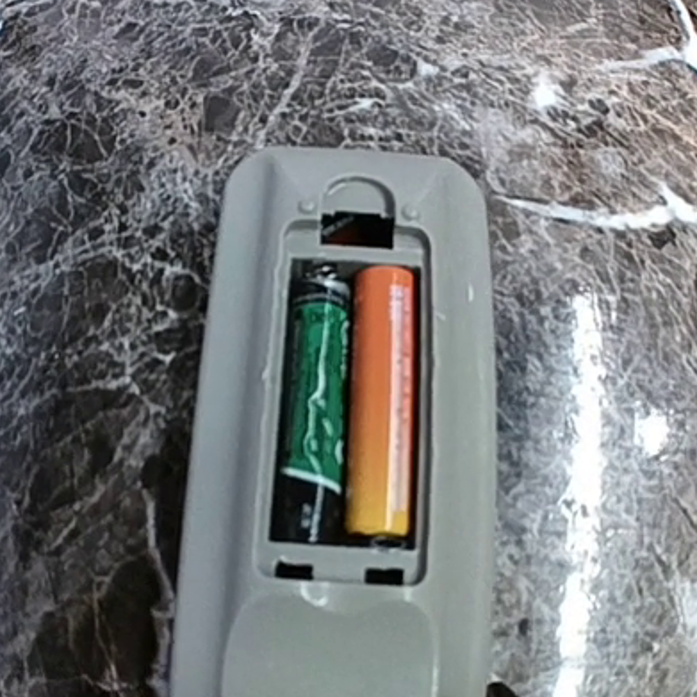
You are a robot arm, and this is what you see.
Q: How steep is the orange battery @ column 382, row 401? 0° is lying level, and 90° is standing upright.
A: 0°.
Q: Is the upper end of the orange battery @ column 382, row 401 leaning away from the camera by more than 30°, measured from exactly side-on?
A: No.
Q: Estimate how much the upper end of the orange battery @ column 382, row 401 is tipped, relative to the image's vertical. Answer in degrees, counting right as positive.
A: 3
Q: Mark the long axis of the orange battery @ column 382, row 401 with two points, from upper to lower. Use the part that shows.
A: column 387, row 266 and column 375, row 536
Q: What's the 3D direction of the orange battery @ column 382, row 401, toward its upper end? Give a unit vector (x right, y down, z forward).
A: x=0.05, y=-0.93, z=0.36
